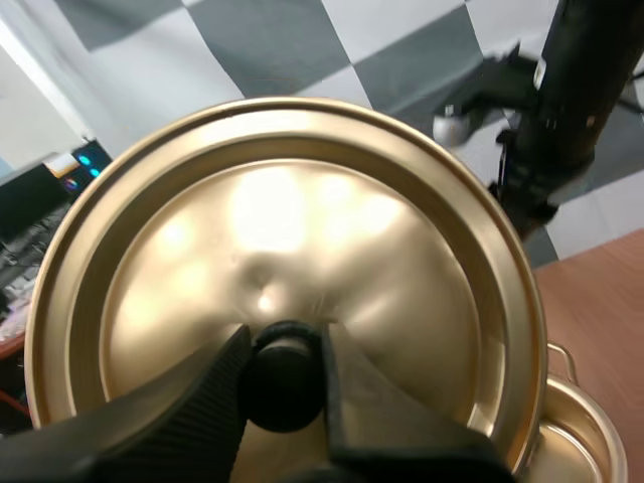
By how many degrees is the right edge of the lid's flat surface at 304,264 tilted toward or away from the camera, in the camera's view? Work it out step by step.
Normal (right, down, forward): x=-0.03, y=-0.04, z=-1.00
Result: Toward by 5 degrees

